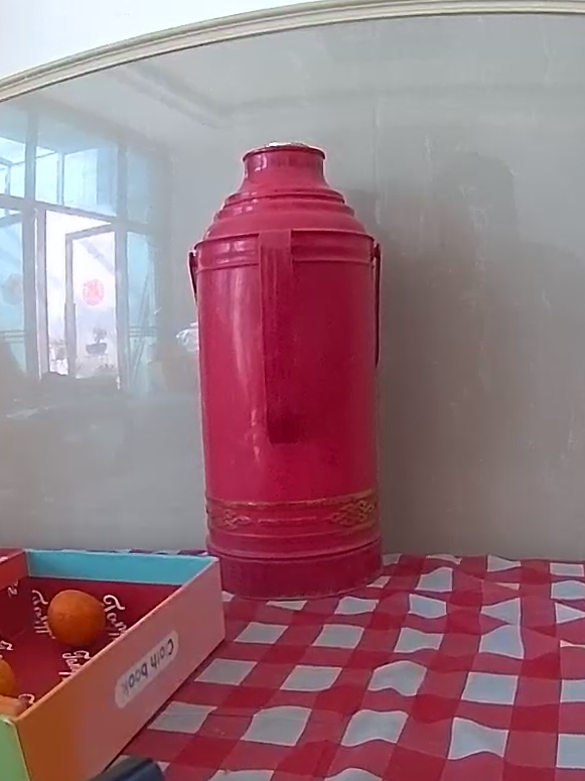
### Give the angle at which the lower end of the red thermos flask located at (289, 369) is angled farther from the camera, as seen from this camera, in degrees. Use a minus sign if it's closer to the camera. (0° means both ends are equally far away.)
3

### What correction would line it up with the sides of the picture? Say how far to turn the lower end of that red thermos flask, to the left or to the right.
Turn it left by 1 degree

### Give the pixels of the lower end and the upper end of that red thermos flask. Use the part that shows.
(297, 598) and (289, 143)

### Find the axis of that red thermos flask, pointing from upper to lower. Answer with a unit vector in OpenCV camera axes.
x=0.03, y=1.00, z=0.07

